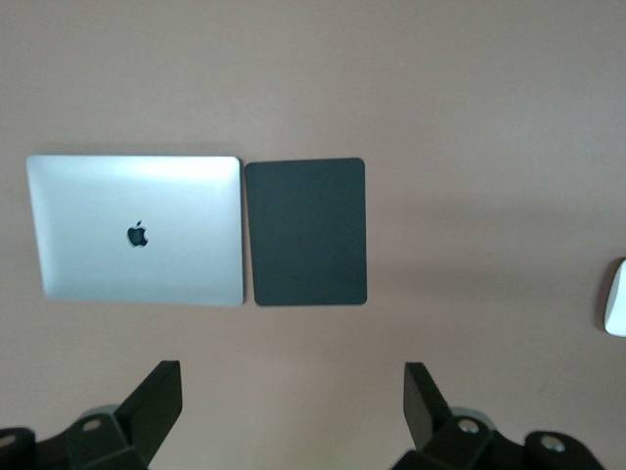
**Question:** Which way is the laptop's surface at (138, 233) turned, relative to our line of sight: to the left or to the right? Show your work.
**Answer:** Normal (right, down, forward): x=-0.08, y=0.21, z=-0.97
Result: to the left

